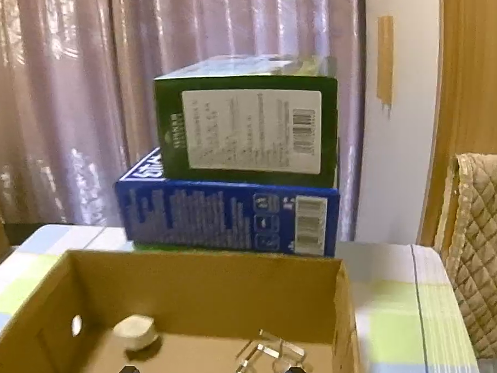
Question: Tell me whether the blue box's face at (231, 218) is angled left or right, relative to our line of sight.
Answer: Left

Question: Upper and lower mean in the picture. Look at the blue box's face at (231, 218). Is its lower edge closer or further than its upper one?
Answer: Further

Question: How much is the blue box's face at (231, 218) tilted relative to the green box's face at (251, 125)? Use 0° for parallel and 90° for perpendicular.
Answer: 1 degree

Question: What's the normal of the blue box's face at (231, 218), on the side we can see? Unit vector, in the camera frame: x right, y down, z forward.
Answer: x=-0.21, y=0.38, z=-0.90

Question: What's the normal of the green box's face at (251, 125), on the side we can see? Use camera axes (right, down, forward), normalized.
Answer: x=-0.21, y=0.40, z=-0.89

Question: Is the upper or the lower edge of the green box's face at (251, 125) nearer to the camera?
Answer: Upper

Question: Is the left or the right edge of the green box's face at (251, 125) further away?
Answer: Left

